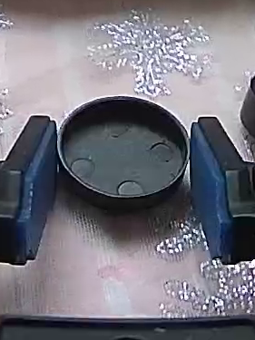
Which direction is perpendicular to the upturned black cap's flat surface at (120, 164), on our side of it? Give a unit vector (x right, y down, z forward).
x=0.05, y=-0.54, z=-0.84
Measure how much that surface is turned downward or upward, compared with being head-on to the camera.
33 deg up.
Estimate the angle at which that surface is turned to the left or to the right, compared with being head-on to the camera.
3 deg right.
